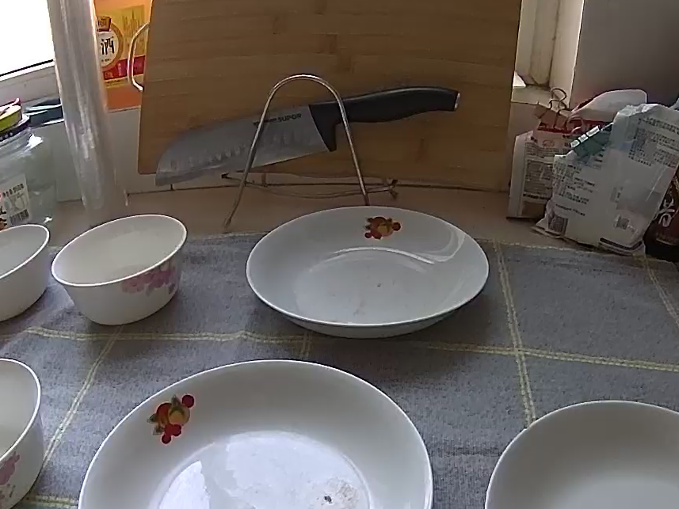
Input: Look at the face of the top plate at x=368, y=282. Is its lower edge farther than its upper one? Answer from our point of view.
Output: no
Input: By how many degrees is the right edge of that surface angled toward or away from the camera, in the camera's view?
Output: 2° toward the camera
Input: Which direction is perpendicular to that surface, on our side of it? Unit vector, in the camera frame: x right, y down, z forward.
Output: (-0.05, -0.86, -0.51)
